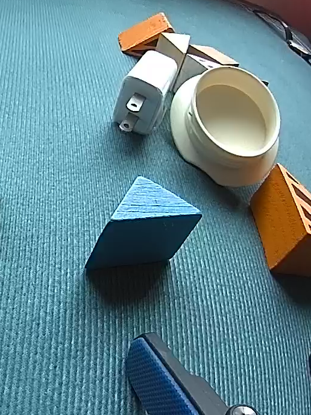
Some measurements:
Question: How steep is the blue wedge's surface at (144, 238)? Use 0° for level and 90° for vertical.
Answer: 88°.

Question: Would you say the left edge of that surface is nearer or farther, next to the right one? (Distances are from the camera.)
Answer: Nearer.

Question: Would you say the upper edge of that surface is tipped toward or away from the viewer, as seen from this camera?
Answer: Toward.

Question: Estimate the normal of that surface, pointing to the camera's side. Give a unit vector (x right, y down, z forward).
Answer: x=0.36, y=0.77, z=-0.53

